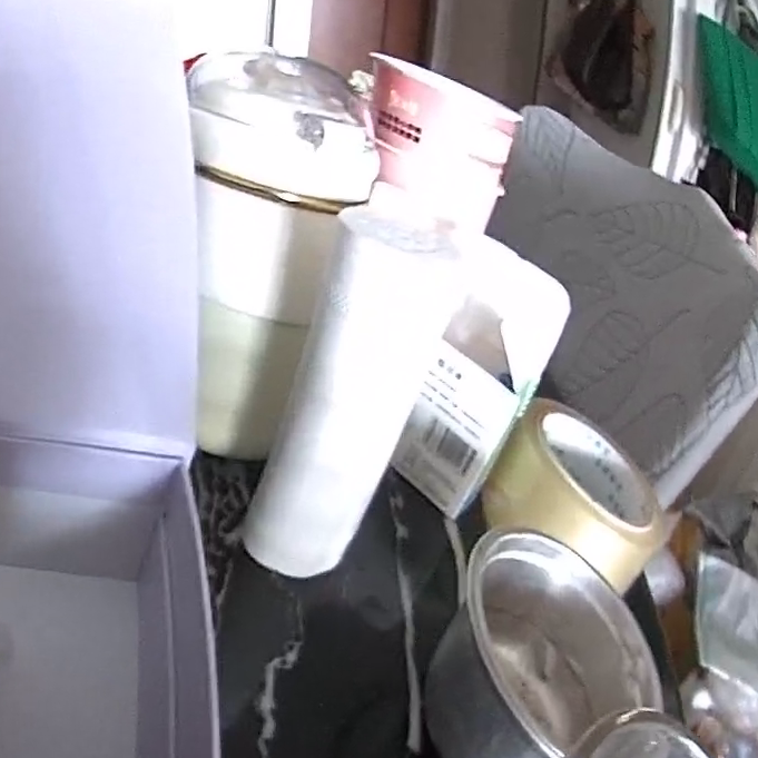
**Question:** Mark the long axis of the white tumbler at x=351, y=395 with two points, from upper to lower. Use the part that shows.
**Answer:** x=407, y=212 and x=274, y=571

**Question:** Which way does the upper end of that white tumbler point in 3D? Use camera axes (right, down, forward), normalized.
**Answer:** [0.37, -0.83, -0.43]

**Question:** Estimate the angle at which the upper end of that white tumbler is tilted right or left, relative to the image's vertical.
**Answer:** right by 20 degrees

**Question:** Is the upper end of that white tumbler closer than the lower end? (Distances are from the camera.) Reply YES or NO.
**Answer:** YES

